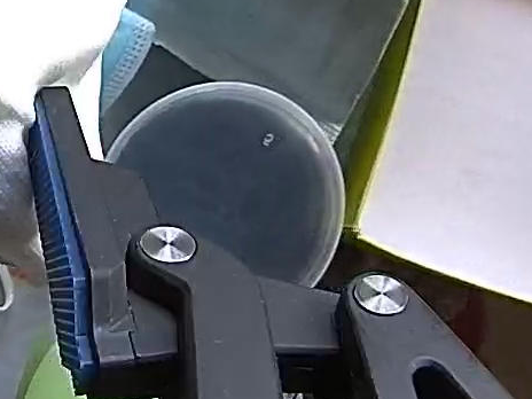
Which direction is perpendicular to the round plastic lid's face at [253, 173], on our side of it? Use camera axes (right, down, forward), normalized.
x=0.16, y=0.10, z=-0.98
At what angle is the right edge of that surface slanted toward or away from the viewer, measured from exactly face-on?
8 deg away.
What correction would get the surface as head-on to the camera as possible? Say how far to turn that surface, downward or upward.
Turn it 4 deg up.
